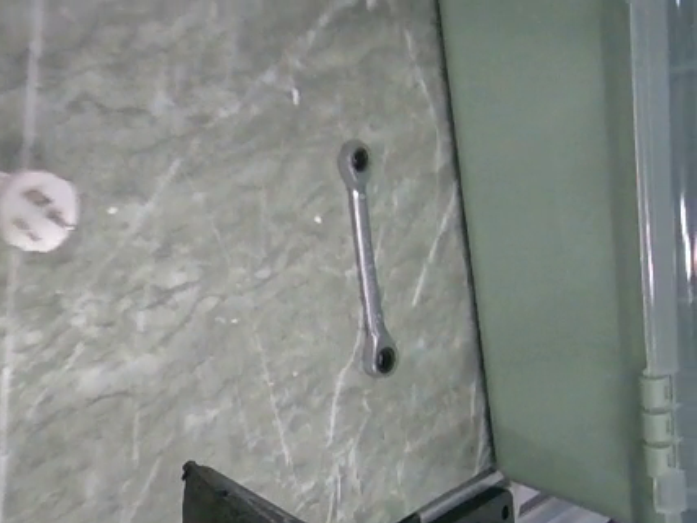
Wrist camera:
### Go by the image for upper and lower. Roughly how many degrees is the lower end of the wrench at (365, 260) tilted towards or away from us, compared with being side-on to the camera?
13° away from us.

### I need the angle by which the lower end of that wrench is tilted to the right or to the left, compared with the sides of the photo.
7° to the right.

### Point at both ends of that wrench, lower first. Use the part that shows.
(380, 376) and (350, 140)

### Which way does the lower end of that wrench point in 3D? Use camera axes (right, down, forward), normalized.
x=0.15, y=0.97, z=0.21

